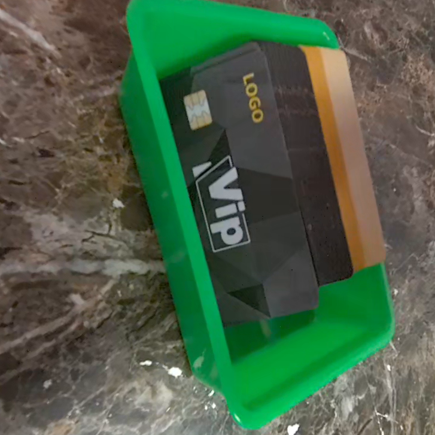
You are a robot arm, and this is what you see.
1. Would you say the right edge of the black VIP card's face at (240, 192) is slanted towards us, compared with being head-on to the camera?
Yes
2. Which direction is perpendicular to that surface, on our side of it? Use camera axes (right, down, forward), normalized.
x=-0.28, y=0.01, z=-0.96
